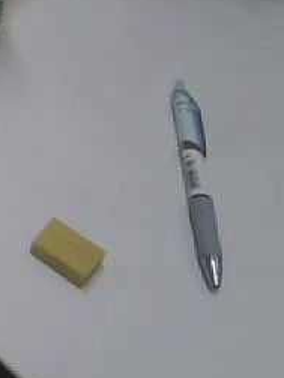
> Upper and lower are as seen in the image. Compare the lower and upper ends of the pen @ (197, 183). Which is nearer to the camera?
Lower.
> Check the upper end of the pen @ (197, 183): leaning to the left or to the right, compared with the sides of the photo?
Left.
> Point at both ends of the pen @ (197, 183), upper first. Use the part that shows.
(181, 81) and (214, 290)
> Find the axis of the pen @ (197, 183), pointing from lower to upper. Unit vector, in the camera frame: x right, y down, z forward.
(-0.06, -0.79, 0.61)
